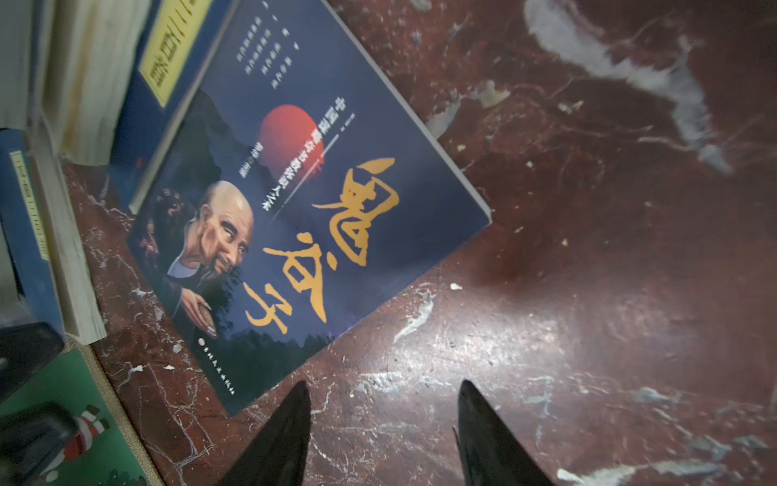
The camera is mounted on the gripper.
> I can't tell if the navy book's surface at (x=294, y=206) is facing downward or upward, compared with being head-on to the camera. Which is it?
downward
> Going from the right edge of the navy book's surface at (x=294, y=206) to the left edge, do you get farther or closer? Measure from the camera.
farther
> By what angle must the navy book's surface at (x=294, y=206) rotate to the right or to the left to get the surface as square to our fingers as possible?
turn it 23 degrees to the right
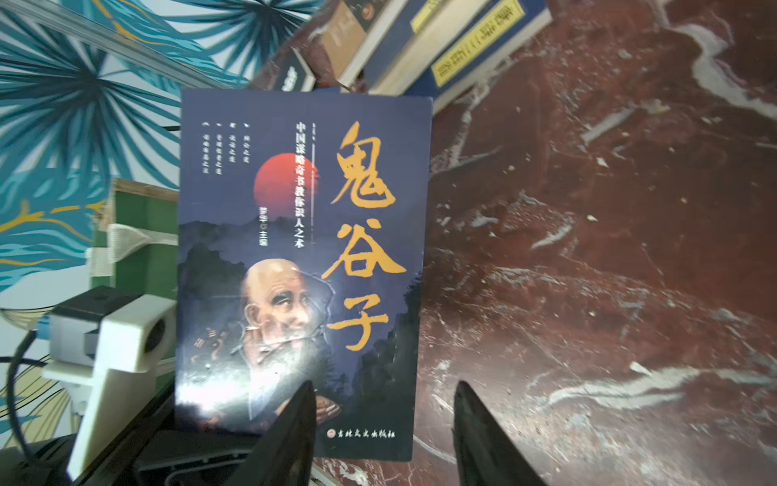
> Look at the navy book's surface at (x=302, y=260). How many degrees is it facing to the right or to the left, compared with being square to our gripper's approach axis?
1 degree to the right
